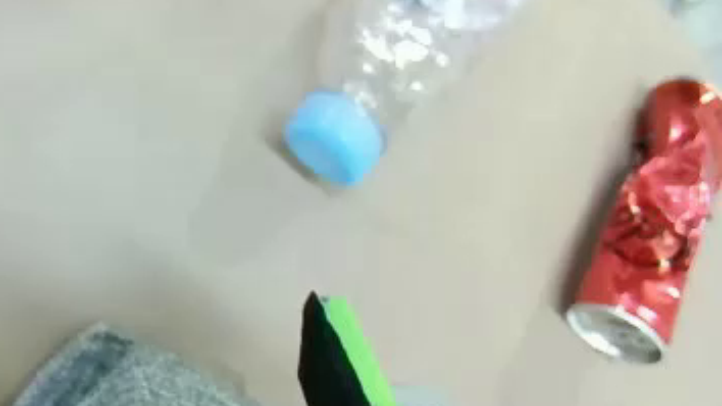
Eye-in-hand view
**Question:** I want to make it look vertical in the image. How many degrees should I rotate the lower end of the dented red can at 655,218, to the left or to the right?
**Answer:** turn it to the right by 19 degrees

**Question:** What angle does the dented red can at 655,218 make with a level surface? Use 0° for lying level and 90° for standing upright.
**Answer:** 0 degrees

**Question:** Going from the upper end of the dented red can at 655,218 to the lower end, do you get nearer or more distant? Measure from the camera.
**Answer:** nearer

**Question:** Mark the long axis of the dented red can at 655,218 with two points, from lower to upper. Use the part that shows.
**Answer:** 603,352 and 695,80

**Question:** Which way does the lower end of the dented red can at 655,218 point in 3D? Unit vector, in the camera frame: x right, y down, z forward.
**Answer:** x=-0.47, y=0.83, z=-0.30

